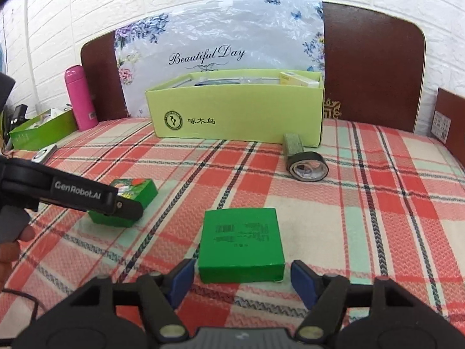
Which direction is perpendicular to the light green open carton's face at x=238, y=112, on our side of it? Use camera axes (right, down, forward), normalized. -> [-0.32, 0.55, -0.77]
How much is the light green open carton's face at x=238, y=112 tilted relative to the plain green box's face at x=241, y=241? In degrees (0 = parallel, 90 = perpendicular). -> 87°.
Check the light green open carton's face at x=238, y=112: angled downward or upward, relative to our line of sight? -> Down.
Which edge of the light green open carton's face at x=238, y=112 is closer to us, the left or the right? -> Right.
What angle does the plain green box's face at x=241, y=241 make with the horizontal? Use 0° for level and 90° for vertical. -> 1°.
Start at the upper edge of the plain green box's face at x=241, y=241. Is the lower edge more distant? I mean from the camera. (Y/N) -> N
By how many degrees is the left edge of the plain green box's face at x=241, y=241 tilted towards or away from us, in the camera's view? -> 3° away.
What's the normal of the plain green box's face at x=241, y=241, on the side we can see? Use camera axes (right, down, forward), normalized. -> [-0.07, -0.85, -0.52]
